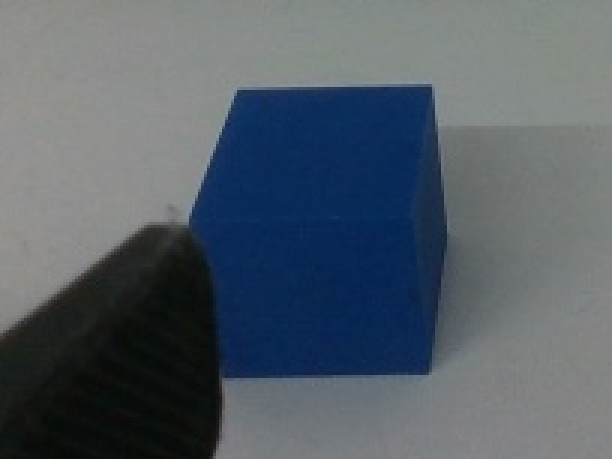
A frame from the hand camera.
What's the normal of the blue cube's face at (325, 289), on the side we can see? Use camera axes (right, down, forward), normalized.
x=-0.12, y=0.70, z=-0.70
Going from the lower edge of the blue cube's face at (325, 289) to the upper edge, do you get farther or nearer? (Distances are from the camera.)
nearer
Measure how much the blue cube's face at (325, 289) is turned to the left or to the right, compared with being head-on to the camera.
left by 9°
